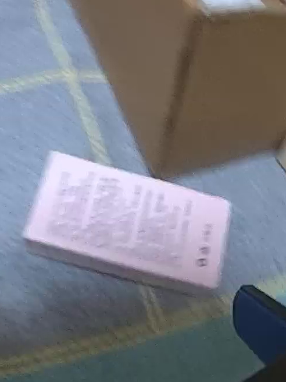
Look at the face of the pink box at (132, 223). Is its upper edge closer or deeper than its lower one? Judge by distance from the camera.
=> deeper
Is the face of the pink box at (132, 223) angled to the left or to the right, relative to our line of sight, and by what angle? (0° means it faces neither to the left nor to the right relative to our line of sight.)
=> to the right by 9°
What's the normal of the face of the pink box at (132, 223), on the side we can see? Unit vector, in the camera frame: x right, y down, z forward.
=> x=0.18, y=-0.32, z=-0.93
